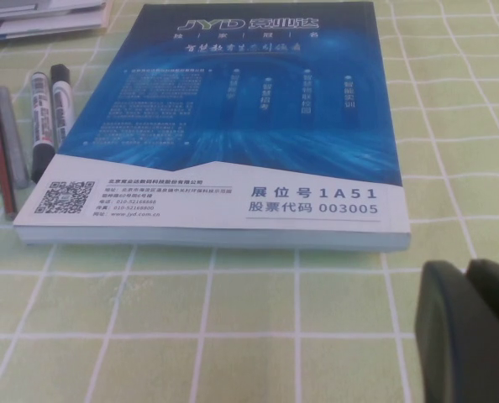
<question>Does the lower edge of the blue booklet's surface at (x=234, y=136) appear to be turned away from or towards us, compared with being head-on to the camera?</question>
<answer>Towards us.</answer>
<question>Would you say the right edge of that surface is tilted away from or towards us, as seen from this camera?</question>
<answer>Towards us.</answer>
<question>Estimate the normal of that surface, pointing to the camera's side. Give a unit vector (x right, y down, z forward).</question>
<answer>[-0.08, -0.72, -0.69]</answer>
